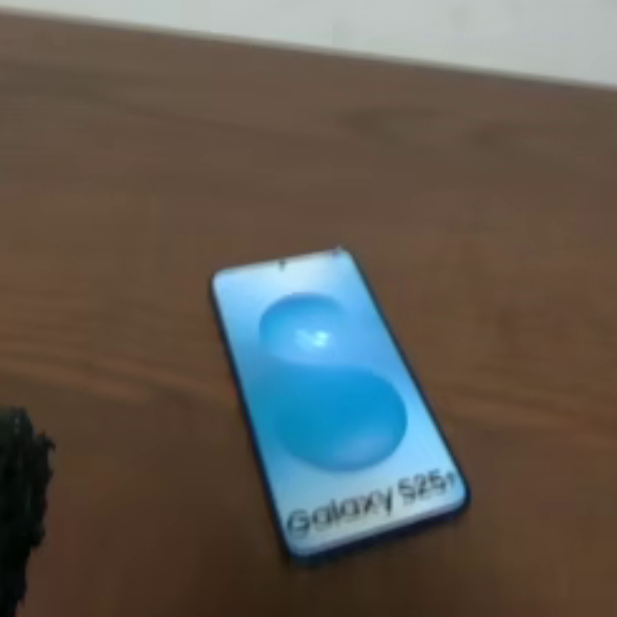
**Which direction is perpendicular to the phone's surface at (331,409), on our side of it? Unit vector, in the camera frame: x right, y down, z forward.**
x=0.03, y=-0.71, z=-0.70

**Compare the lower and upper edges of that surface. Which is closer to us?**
the lower edge

